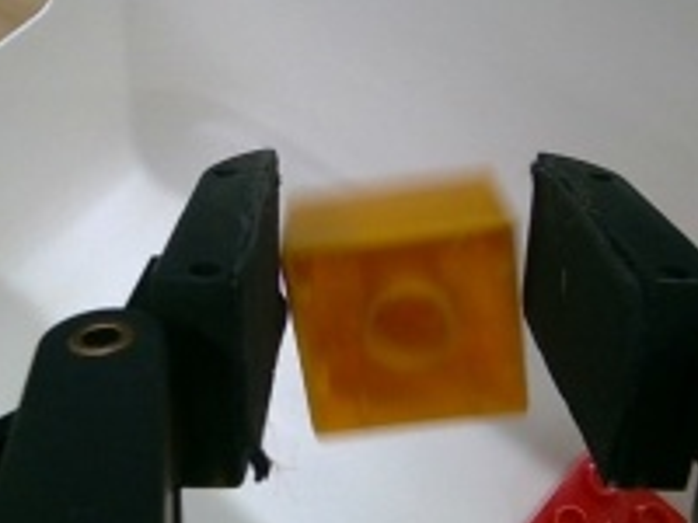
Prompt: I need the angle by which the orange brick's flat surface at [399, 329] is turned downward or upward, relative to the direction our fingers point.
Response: 0°

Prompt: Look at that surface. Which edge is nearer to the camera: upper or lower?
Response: The upper edge

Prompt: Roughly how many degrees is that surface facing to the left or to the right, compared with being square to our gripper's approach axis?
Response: 0°

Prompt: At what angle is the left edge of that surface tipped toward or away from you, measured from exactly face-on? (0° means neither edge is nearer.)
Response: 4° toward me

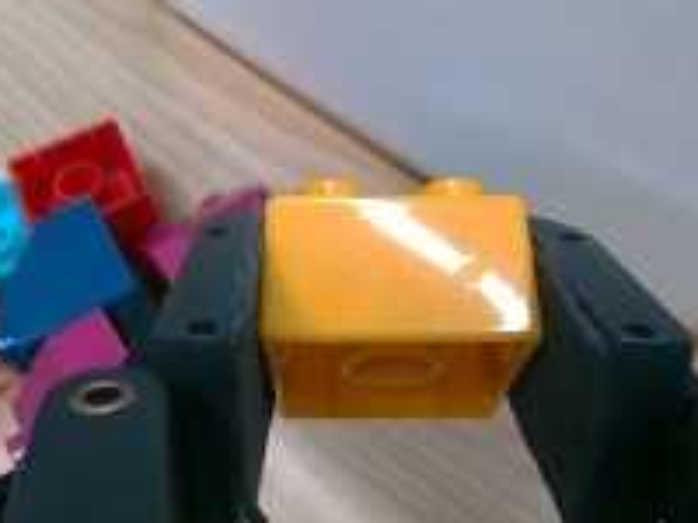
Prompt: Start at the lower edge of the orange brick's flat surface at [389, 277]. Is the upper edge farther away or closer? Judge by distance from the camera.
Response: Farther away

